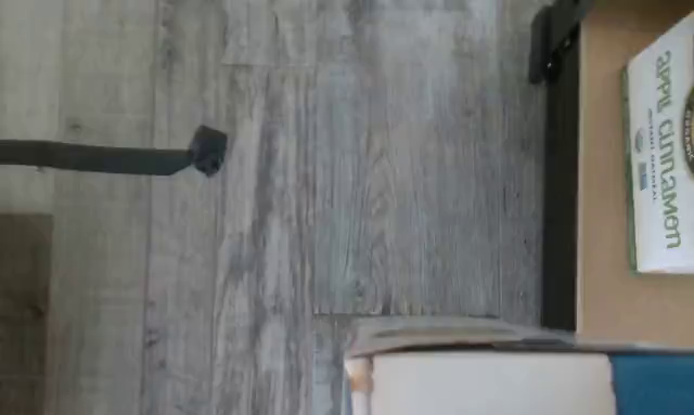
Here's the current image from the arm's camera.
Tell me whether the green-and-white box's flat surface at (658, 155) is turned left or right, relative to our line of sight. Left.
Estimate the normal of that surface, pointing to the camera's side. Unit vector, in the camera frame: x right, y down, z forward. (-1.00, 0.02, -0.03)
